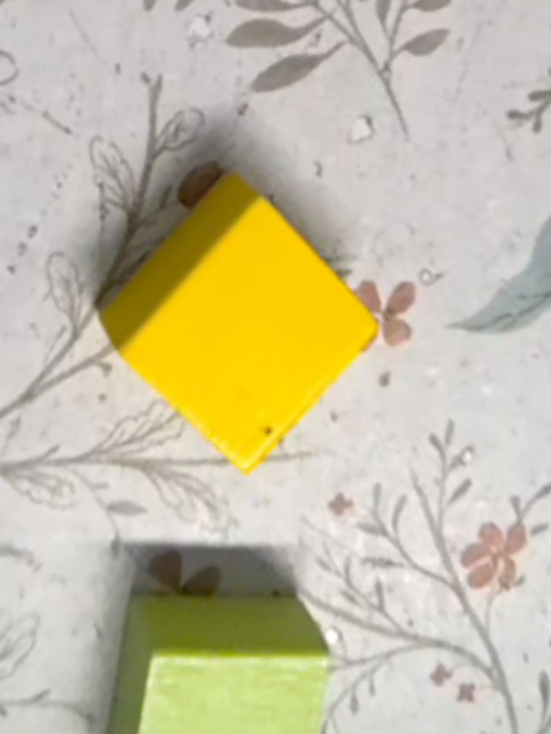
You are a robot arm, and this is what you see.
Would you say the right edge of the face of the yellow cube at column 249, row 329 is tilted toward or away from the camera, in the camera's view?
away

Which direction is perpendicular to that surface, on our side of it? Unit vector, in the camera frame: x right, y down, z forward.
[0.33, 0.37, -0.87]

